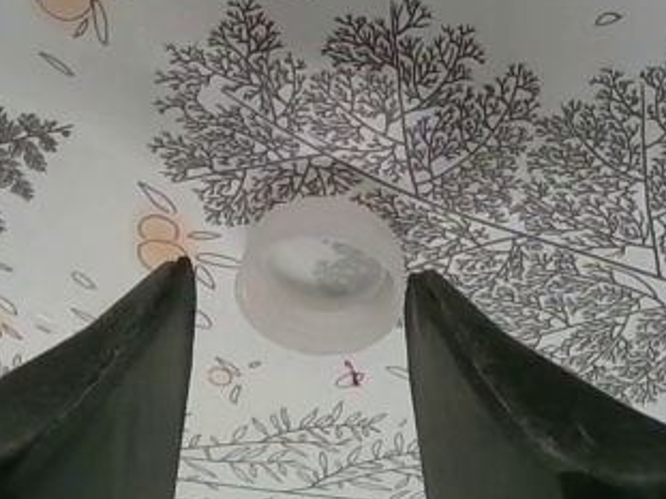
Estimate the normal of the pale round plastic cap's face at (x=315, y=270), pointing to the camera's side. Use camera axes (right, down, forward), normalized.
x=-0.09, y=0.63, z=-0.77

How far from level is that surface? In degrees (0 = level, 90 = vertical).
1 deg.

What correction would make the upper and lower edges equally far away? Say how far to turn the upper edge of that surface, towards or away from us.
Turn it away from us by 41 deg.

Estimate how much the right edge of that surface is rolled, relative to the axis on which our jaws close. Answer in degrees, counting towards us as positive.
6

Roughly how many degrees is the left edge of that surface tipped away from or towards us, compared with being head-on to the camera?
Away by 8 deg.

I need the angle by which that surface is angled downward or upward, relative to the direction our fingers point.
Up by 15 deg.

